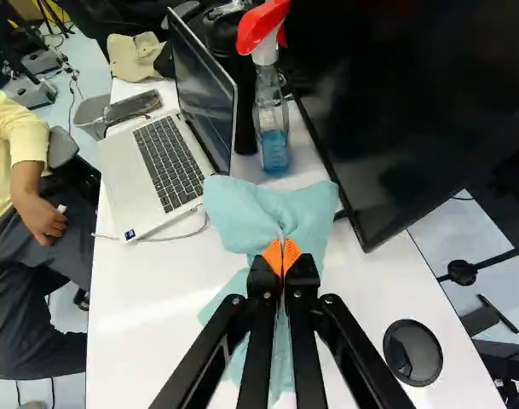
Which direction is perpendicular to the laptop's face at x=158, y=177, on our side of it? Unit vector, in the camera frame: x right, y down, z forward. (-0.14, -0.46, -0.88)
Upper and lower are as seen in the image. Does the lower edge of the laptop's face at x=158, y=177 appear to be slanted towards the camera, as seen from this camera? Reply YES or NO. YES
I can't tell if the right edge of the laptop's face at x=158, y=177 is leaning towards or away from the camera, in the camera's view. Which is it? towards the camera
